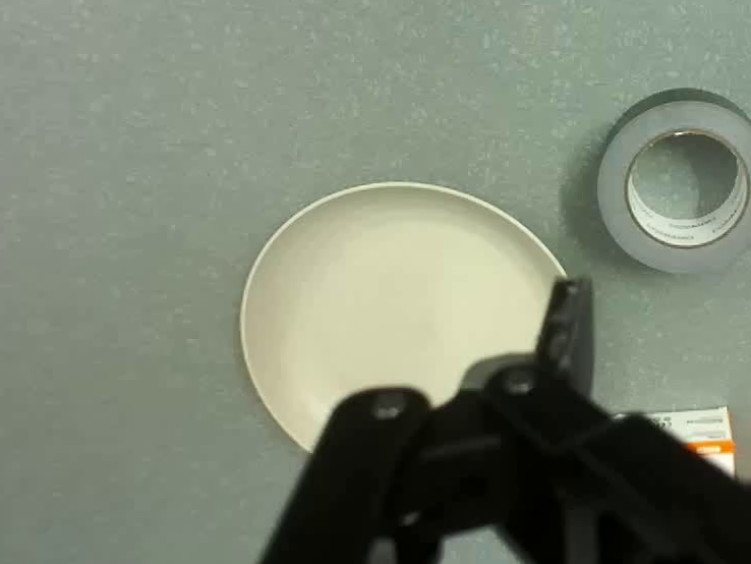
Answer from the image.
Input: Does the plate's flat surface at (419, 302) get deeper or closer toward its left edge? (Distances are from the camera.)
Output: Deeper.
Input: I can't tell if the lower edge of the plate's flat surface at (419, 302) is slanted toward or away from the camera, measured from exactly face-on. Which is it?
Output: Away.
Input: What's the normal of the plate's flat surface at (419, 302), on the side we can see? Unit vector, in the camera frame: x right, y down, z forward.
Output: x=-0.29, y=0.43, z=-0.85
